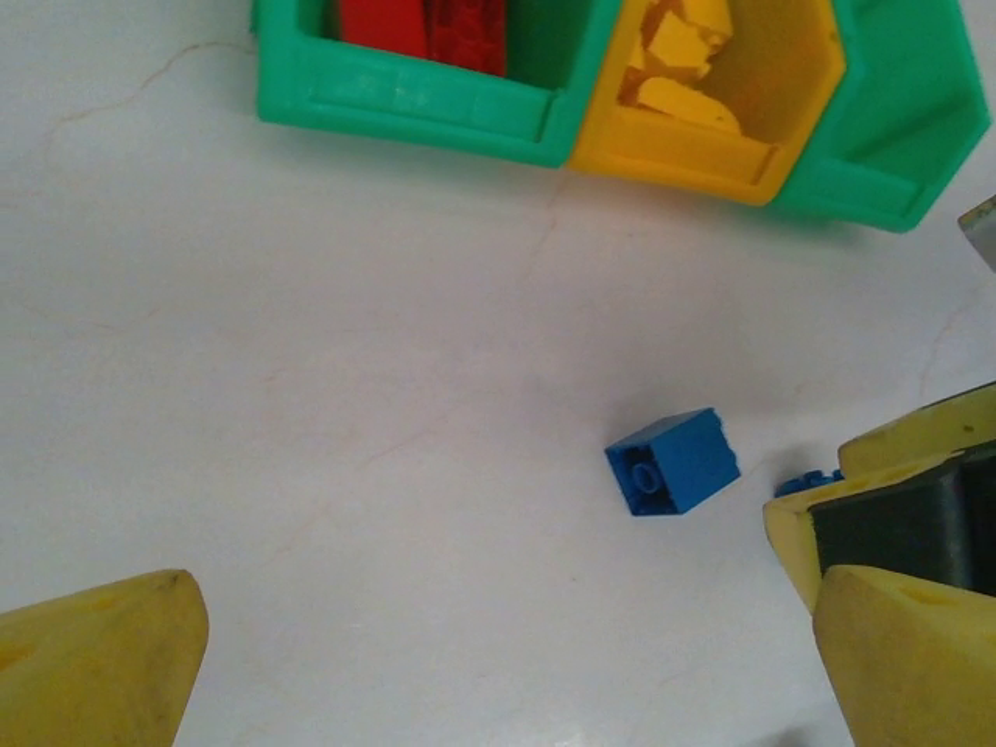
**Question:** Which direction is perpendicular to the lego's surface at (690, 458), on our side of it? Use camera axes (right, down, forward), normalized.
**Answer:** x=0.41, y=-0.25, z=-0.88

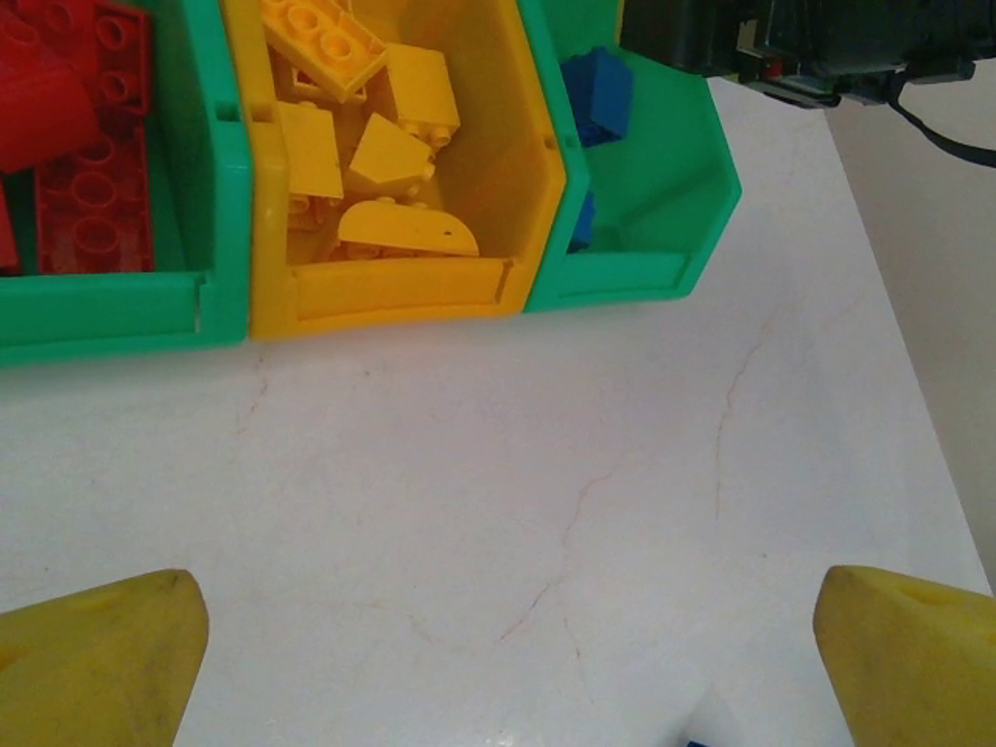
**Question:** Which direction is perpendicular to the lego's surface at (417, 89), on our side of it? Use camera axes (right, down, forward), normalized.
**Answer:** x=0.52, y=-0.22, z=-0.83

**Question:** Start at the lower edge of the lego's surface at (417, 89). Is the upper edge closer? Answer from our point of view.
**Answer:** nope

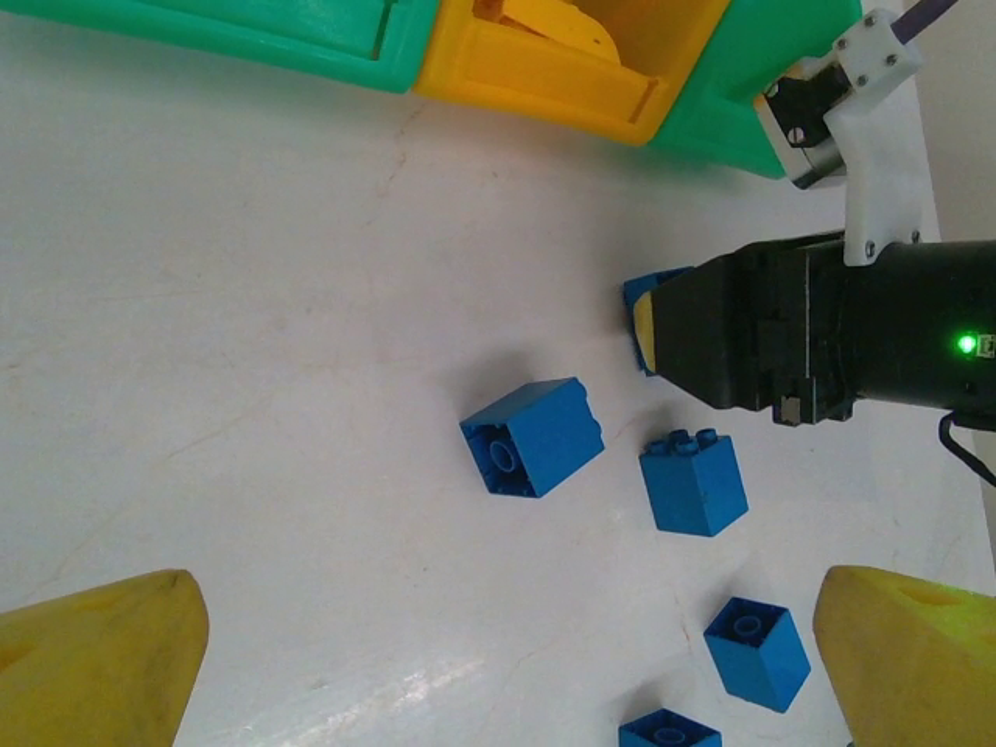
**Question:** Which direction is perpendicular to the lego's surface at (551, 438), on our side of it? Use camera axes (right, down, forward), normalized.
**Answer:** x=0.58, y=-0.12, z=-0.81

